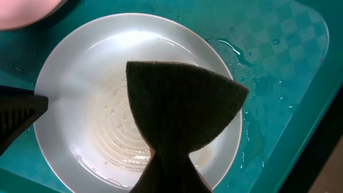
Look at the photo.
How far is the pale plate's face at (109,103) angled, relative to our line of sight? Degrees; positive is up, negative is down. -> -13
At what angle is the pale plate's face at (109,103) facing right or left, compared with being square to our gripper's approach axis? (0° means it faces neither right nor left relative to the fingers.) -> left by 2 deg
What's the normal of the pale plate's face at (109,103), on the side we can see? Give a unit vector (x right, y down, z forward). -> x=-0.03, y=0.16, z=-0.99
